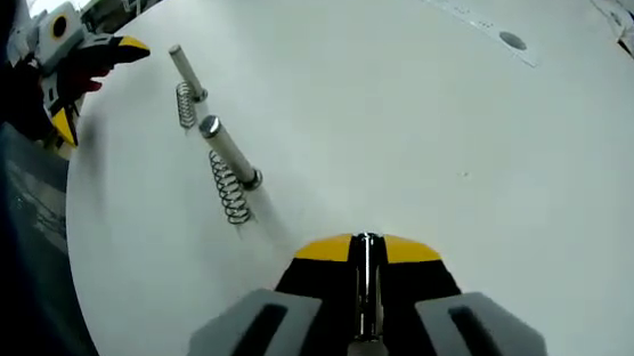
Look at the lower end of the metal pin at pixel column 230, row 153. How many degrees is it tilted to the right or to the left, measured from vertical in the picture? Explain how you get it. Ends: lower column 258, row 186; upper column 203, row 119
Result: 40 degrees to the right
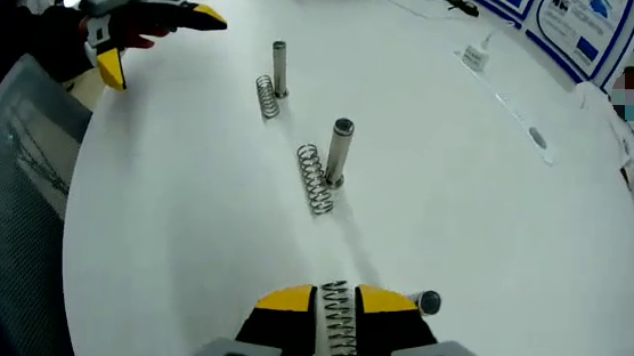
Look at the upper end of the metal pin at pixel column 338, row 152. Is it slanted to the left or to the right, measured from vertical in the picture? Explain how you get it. Ends: upper column 345, row 118; lower column 331, row 187
Result: to the right
